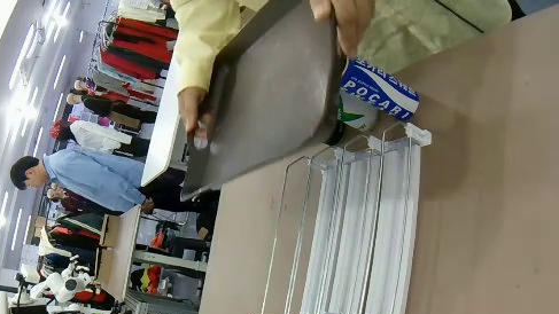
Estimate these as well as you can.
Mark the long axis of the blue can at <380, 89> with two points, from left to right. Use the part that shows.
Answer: <345, 68> and <414, 111>
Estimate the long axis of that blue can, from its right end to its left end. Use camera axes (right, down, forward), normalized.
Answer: [-0.85, -0.35, -0.39]
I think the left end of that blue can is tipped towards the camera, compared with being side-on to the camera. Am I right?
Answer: yep
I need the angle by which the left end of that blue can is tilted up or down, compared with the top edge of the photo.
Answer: up by 32°
